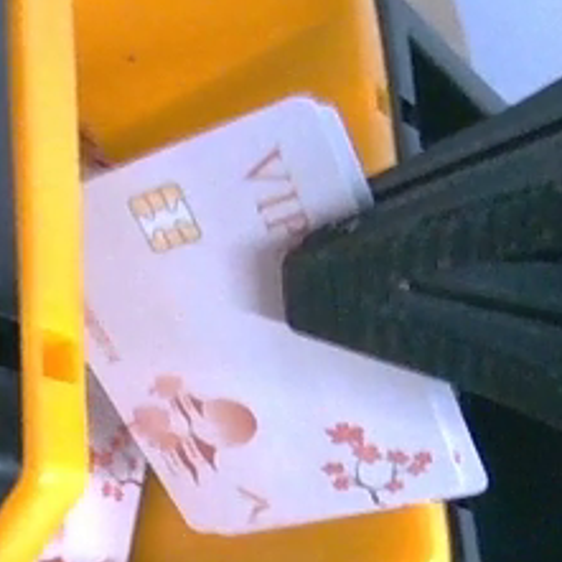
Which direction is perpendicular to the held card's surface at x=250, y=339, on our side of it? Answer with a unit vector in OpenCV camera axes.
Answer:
[-0.11, 0.47, -0.88]
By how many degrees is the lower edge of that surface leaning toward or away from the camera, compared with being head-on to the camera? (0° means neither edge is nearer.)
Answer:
31 degrees away.
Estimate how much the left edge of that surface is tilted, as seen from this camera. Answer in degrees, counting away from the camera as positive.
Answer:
9
